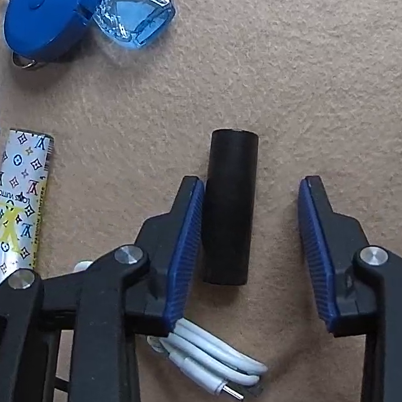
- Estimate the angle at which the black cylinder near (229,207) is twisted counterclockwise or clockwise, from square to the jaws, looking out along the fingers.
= 6 deg clockwise
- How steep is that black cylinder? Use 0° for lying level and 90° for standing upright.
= 5 deg
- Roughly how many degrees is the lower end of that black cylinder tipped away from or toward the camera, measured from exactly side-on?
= 4 deg away from the camera
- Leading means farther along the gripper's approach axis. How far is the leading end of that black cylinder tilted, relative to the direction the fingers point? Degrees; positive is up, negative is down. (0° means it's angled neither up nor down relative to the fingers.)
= 61
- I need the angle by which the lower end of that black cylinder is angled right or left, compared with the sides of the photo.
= 6 deg left
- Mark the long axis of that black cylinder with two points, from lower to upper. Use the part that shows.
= (221,284) and (237,129)
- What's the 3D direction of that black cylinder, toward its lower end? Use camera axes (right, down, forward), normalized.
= (-0.11, 0.99, 0.05)
